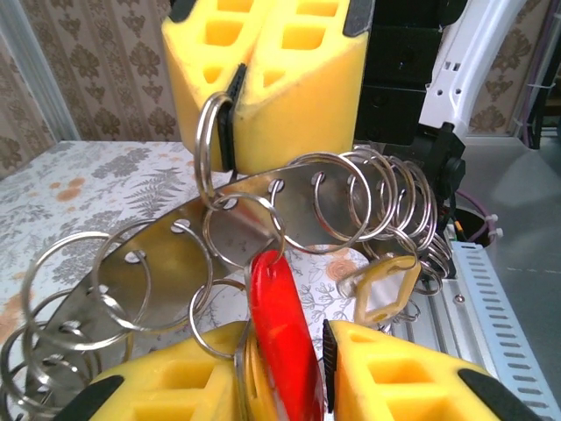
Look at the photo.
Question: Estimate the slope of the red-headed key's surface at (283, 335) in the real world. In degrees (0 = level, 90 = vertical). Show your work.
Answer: Normal (right, down, forward): [0.79, -0.26, -0.55]
Up: [-0.06, -0.80, -0.60]
Result: 61°

